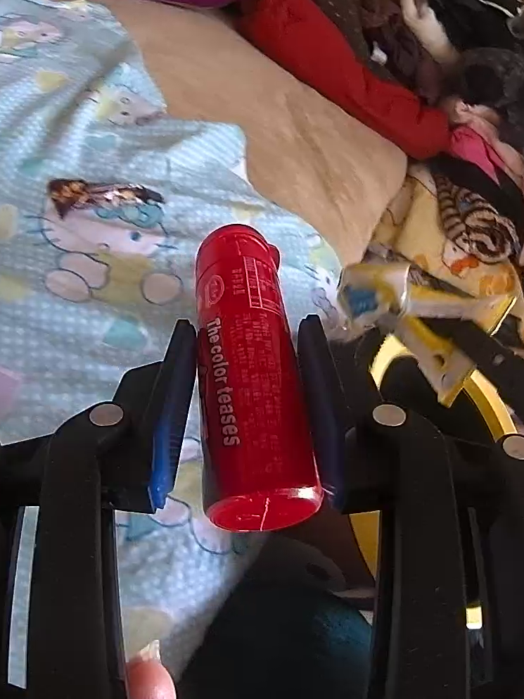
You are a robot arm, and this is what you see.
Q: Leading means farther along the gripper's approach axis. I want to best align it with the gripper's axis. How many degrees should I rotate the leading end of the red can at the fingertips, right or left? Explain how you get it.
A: Ends: upper (229, 224); lower (275, 530)
Axis, lower to upper (right, down, forward): (-0.15, -0.90, 0.41)
Fingers: (-0.05, -0.51, 0.86)
Result: turn it right by 8 degrees
